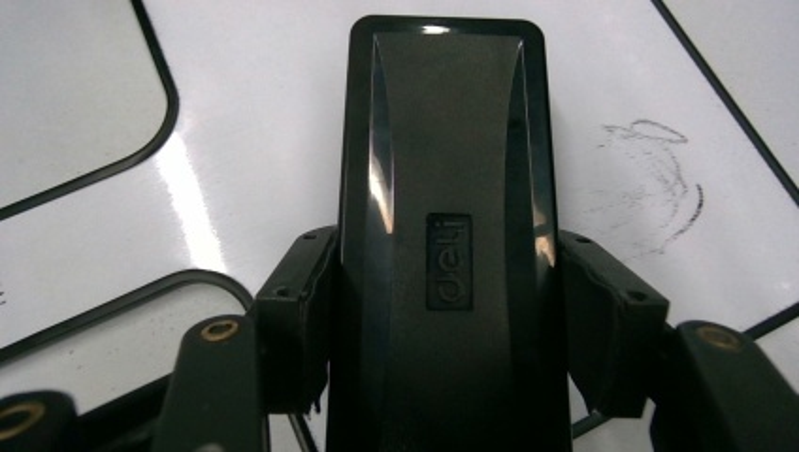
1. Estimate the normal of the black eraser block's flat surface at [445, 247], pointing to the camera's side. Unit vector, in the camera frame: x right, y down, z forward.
[0.01, -0.24, -0.97]
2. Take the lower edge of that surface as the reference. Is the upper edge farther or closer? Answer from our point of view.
Farther.
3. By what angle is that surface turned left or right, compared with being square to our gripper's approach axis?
0 degrees.
